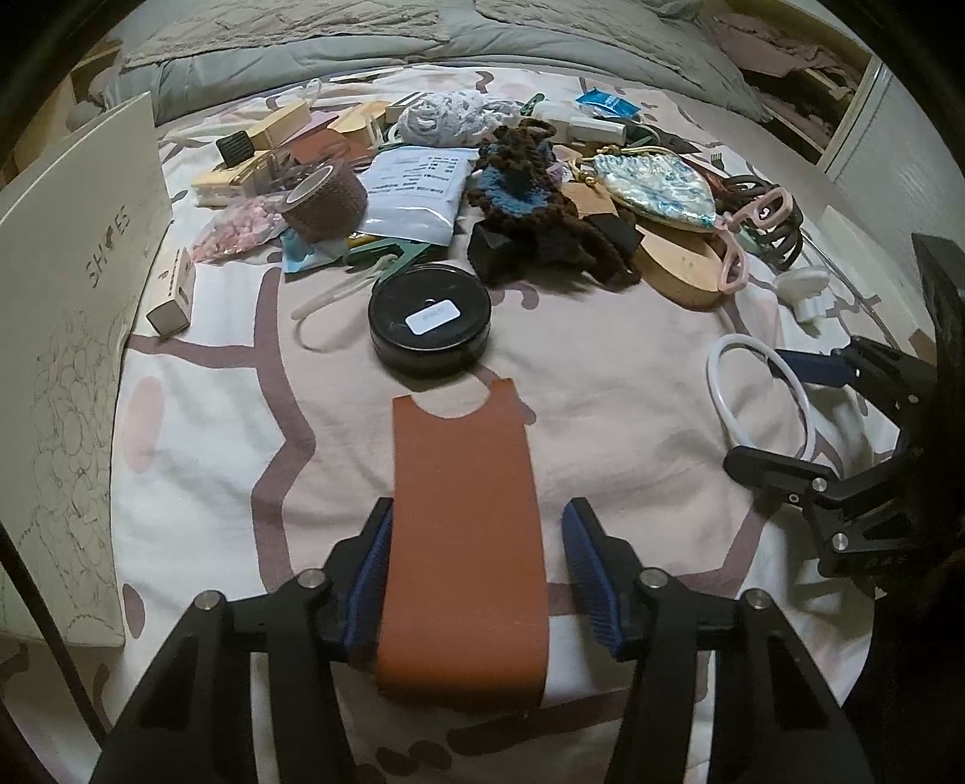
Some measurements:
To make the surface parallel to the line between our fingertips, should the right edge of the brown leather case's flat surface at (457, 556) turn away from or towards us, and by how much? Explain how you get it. Normal (right, down, forward): [0.01, -0.66, -0.75]
Line between the fingertips: [1.00, 0.01, 0.02]
Result: 0°
